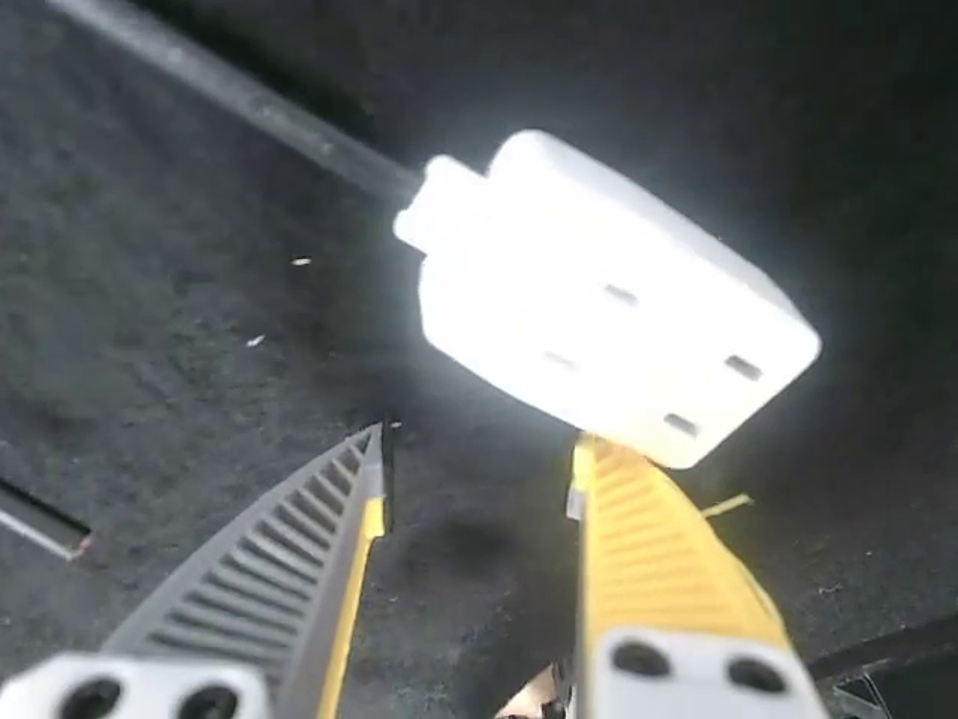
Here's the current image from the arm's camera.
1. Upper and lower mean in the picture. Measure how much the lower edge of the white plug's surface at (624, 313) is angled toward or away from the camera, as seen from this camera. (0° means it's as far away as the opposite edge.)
away from the camera by 35 degrees
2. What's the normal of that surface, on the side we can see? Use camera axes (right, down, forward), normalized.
[-0.10, 0.62, -0.78]
